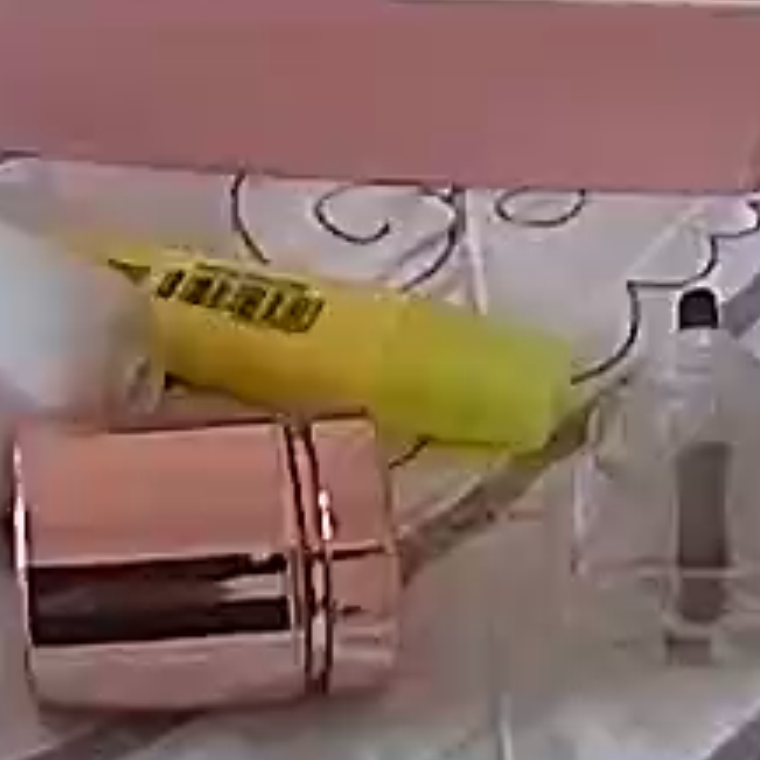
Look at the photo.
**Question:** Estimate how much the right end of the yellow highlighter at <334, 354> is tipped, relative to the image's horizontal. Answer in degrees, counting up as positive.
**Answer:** -14

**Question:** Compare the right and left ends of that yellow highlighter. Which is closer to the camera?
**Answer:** The right end.

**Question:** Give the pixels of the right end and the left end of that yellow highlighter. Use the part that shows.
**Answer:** <587, 413> and <83, 285>

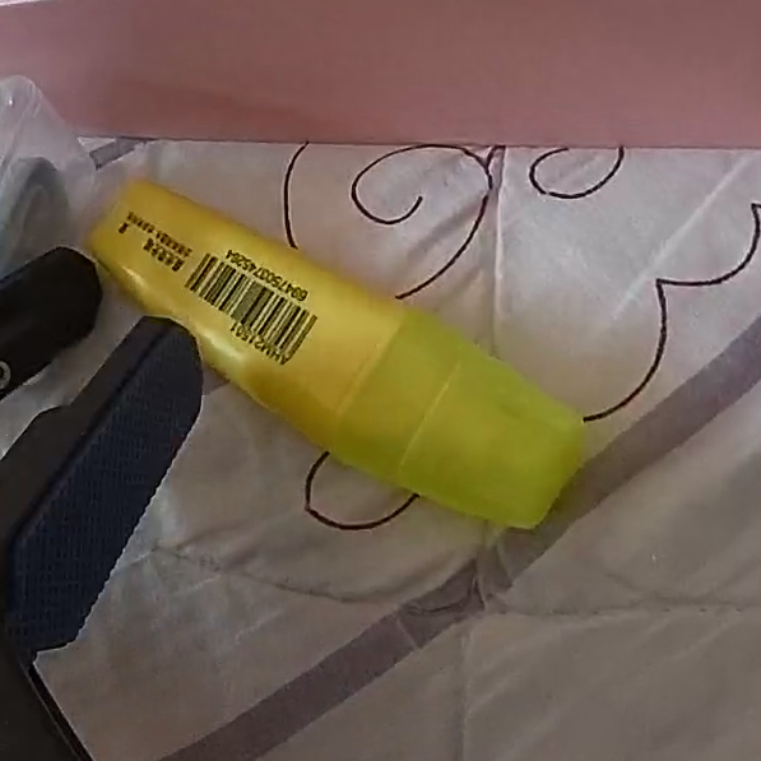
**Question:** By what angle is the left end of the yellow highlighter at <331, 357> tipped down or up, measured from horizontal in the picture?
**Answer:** Up by 31°.

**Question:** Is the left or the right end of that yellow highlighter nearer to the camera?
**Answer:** The right end.

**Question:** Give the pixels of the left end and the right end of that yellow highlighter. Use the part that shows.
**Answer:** <108, 207> and <566, 486>

